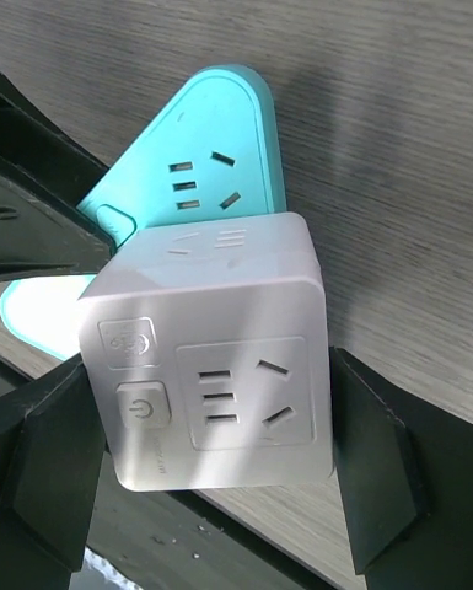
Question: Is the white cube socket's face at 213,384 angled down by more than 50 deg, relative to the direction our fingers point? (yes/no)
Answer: no

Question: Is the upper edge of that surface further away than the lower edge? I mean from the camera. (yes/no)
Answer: no

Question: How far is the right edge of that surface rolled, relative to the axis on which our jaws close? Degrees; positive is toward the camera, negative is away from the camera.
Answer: 4

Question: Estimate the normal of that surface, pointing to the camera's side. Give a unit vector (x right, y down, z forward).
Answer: (-0.05, 0.35, -0.94)

